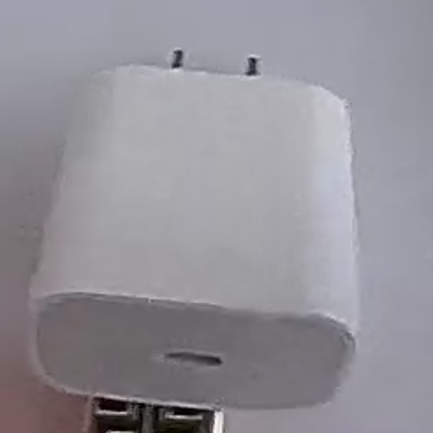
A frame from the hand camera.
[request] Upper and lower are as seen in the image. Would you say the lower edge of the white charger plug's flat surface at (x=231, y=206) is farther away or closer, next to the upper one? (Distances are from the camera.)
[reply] closer
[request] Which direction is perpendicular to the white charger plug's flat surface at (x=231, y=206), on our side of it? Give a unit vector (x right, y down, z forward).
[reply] [0.13, -0.58, -0.80]
